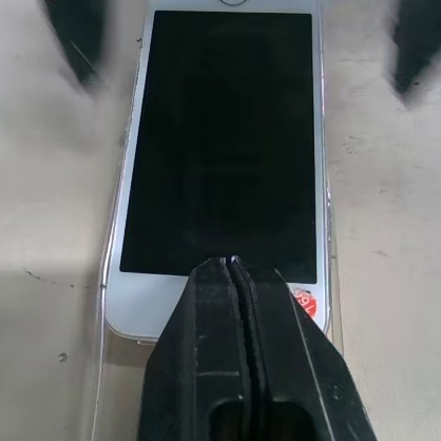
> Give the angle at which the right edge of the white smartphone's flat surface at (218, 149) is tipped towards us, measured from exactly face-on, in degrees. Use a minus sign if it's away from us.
0
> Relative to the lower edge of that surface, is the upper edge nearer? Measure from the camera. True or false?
False.
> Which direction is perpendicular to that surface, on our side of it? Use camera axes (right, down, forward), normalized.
x=0.00, y=-0.39, z=-0.92
